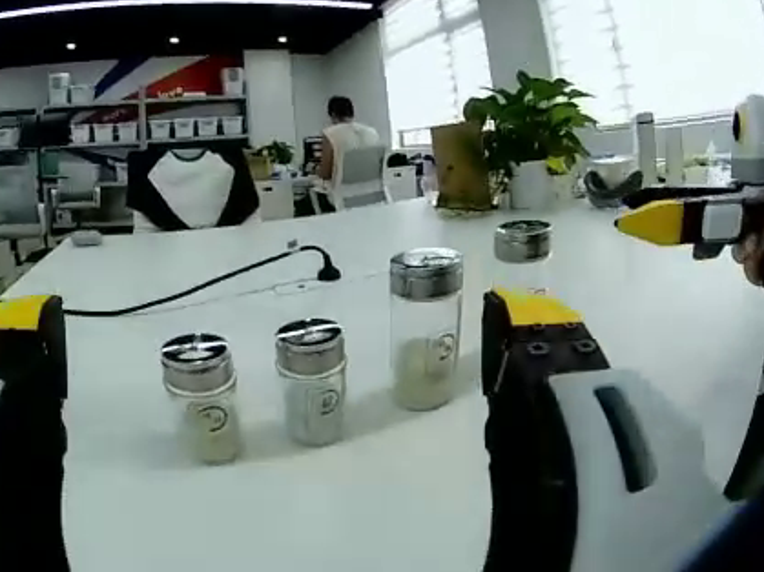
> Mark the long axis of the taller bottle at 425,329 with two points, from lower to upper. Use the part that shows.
422,411 and 424,247
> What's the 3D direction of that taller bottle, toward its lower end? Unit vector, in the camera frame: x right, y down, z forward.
[0.06, 0.95, 0.32]
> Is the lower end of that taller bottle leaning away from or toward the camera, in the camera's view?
Away.
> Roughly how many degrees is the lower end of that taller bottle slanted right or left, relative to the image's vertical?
Left by 1°.
